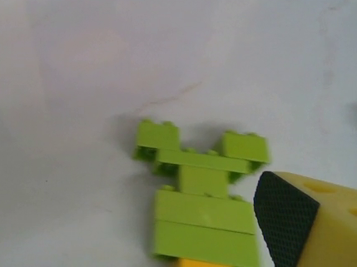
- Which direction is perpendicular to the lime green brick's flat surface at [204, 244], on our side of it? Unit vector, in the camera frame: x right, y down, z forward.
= x=0.17, y=-0.43, z=-0.89
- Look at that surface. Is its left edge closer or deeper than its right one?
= closer
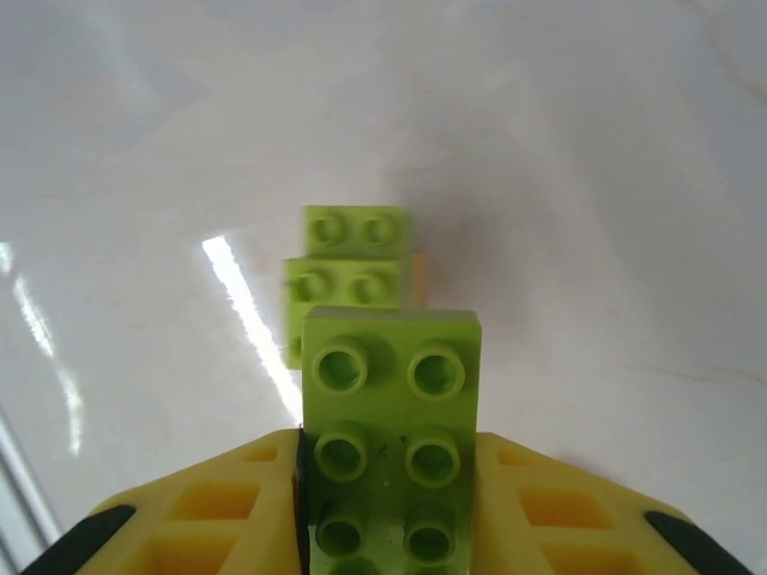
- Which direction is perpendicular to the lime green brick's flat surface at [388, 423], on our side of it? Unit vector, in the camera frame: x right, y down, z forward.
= x=-0.08, y=0.14, z=-0.99
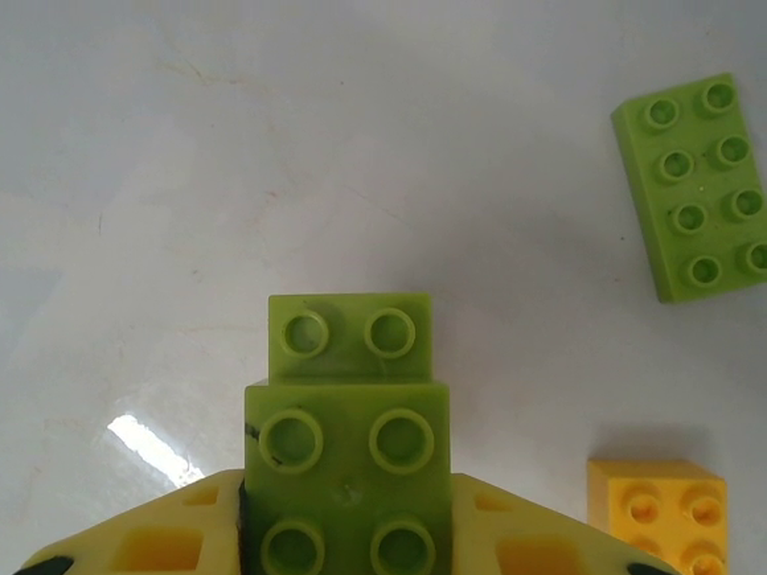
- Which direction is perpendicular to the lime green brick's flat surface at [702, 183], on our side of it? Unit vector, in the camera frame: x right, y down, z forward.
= x=-0.06, y=-0.06, z=-1.00
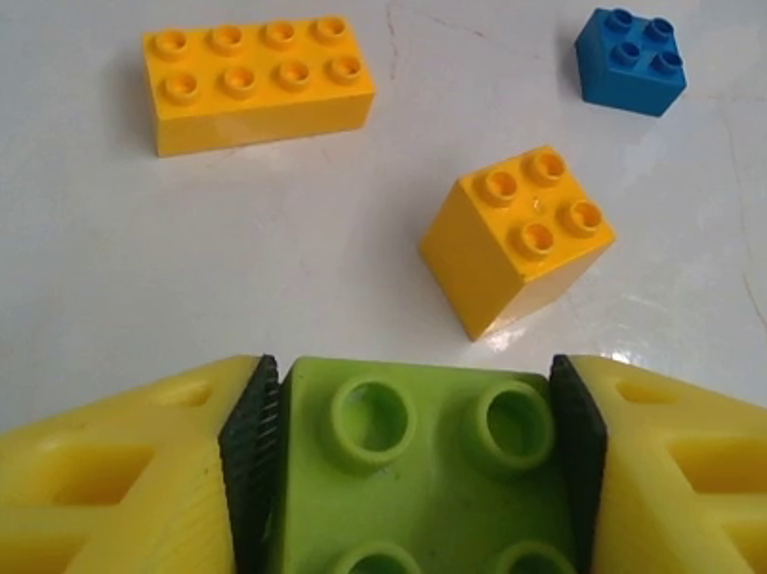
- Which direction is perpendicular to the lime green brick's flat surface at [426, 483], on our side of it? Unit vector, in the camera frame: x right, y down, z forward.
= x=0.22, y=-0.36, z=-0.91
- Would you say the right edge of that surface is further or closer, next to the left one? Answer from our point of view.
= further
